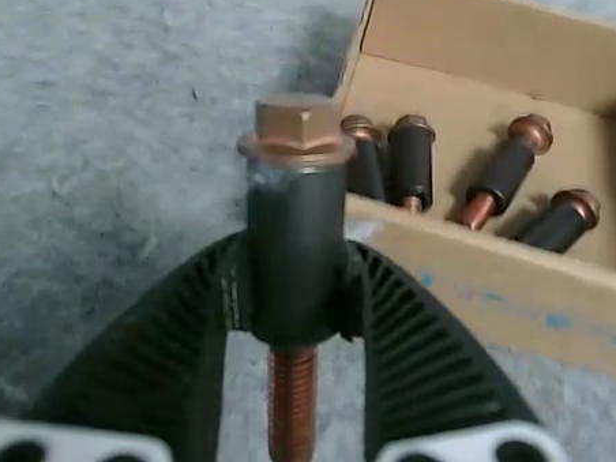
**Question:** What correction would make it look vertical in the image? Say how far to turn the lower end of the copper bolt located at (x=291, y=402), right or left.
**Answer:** Turn it right by 3 degrees.

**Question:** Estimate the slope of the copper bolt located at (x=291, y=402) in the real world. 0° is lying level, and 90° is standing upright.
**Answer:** 63 degrees.

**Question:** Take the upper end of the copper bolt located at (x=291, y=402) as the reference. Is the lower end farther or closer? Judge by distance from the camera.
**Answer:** Farther.

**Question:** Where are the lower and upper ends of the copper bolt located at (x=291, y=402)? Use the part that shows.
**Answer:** (x=288, y=461) and (x=294, y=347)

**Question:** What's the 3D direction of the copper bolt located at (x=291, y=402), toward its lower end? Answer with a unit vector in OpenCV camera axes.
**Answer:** (-0.05, 0.89, 0.45)

